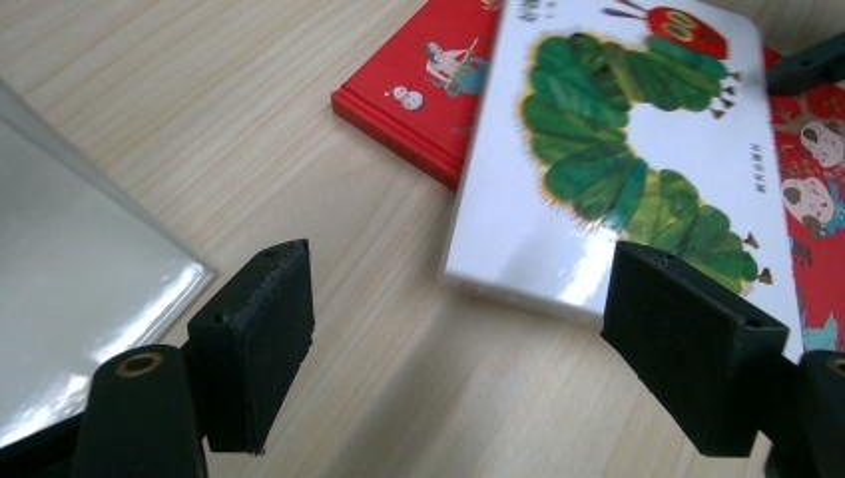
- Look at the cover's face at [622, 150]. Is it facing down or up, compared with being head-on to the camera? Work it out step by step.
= Normal (right, down, forward): [0.12, -0.37, -0.92]
Result: up
